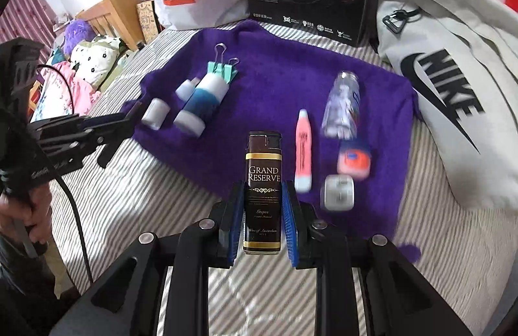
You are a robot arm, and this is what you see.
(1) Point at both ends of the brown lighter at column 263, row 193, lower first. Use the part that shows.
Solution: column 263, row 255 and column 263, row 131
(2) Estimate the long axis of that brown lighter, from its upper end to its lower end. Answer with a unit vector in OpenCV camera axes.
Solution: (-0.01, 0.98, -0.19)
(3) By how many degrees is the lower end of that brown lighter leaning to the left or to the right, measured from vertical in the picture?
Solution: 0°
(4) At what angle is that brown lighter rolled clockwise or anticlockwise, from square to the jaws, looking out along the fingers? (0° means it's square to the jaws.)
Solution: 0°
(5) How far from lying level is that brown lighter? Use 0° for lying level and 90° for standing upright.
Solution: 8°
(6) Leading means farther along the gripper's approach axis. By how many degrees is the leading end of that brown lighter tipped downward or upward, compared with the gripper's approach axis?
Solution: 55° up
